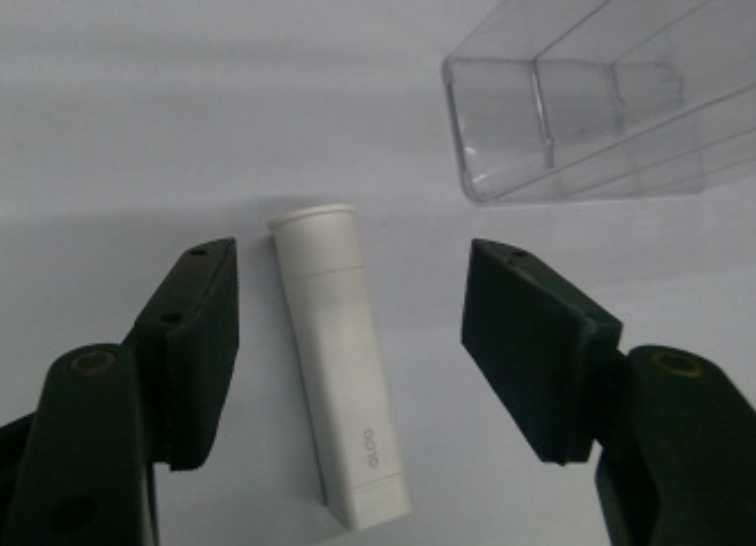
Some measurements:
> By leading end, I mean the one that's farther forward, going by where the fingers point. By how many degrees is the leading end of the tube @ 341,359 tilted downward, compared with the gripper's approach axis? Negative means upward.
-70
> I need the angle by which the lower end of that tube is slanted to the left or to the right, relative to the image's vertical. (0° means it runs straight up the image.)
Right by 12 degrees.
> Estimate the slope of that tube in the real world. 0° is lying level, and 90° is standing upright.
3 degrees.
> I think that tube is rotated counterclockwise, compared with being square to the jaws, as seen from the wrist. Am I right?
Yes.
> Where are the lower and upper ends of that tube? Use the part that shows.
375,527 and 310,207
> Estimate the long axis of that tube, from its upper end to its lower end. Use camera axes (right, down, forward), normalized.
[0.20, 0.98, -0.02]
